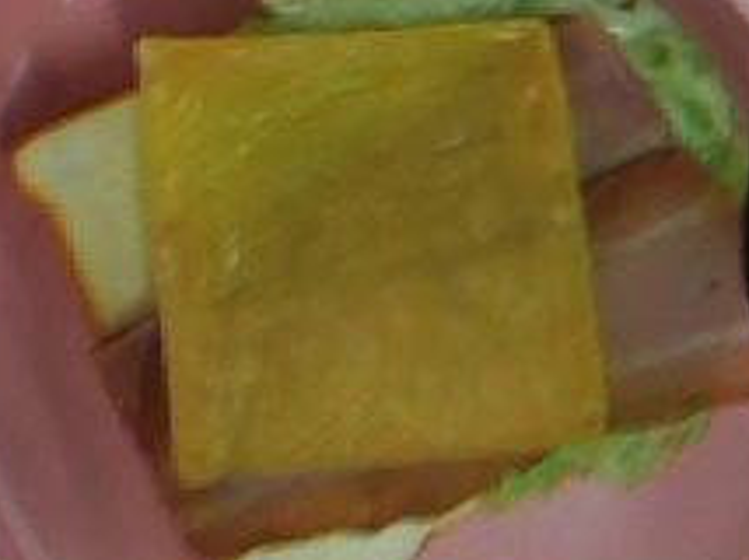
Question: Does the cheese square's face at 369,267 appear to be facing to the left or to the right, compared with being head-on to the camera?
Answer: Right.

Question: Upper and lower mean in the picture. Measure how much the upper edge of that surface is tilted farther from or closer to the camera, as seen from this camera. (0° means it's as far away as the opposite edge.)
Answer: Farther by 2 degrees.

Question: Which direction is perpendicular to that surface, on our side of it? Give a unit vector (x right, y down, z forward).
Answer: [0.34, -0.03, -0.94]

